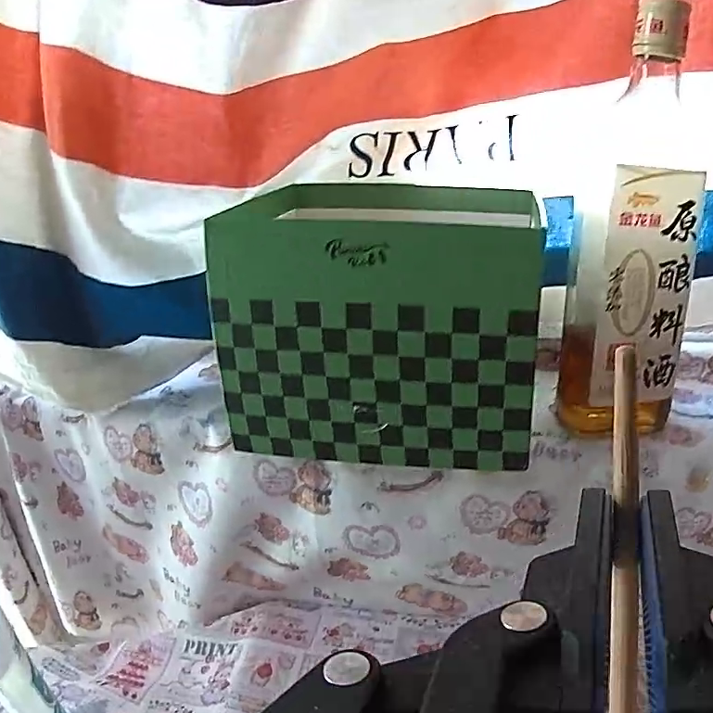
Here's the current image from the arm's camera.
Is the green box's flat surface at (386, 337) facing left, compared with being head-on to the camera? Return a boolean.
True
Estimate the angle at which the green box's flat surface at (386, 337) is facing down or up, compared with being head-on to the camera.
Down by 23°.
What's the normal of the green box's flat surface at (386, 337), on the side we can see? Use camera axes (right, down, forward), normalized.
(-0.25, 0.41, -0.88)
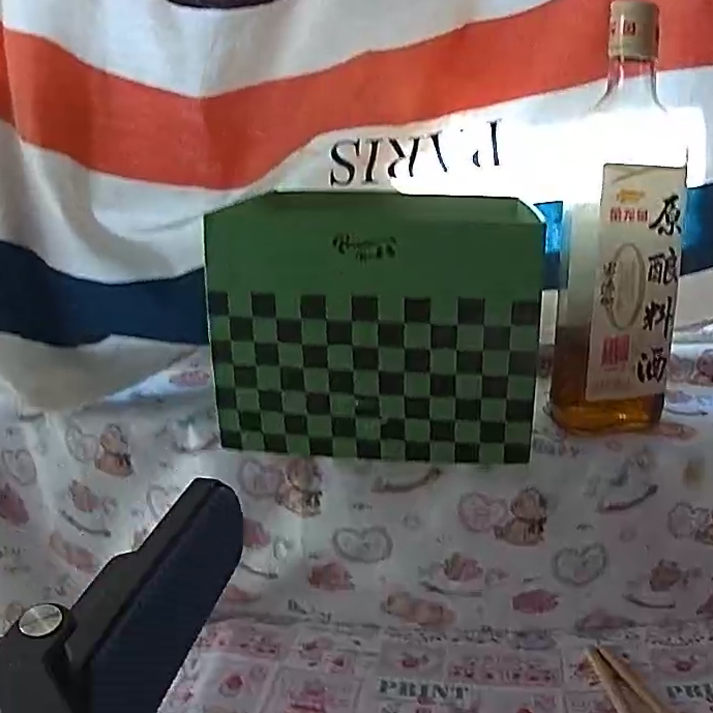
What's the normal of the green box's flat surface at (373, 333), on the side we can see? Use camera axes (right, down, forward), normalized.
(-0.16, 0.35, -0.92)
